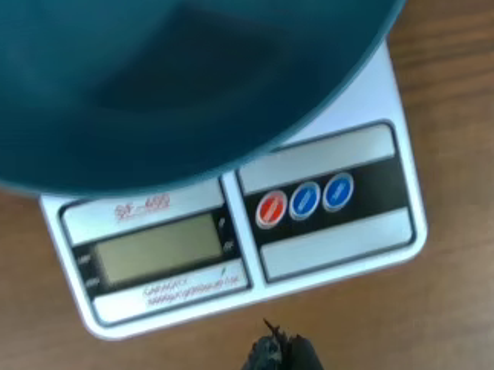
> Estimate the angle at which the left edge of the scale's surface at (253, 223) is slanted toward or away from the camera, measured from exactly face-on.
0°
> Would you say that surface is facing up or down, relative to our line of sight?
down
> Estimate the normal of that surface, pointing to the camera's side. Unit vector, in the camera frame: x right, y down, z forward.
(-0.01, 0.17, -0.99)
